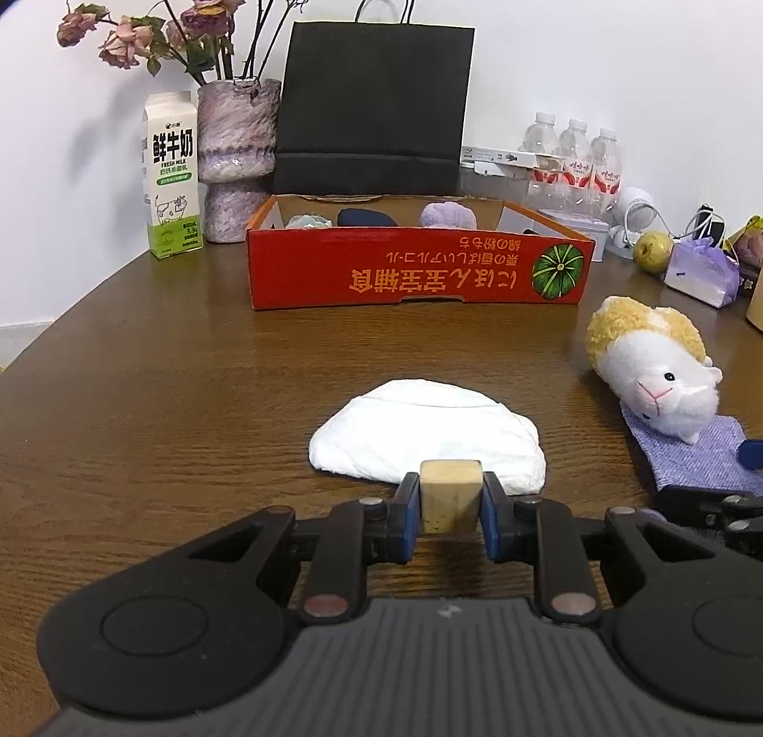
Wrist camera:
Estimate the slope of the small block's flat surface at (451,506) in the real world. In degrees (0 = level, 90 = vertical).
71 degrees

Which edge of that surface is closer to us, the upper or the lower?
the upper edge

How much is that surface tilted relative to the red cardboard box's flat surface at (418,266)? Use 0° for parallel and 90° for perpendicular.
28 degrees

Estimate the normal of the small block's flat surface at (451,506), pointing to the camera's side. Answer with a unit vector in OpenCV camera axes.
x=-0.14, y=0.20, z=-0.97

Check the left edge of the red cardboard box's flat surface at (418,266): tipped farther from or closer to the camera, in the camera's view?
closer to the camera

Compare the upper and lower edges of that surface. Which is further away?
the lower edge

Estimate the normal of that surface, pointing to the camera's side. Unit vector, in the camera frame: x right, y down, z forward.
x=0.16, y=0.55, z=-0.82

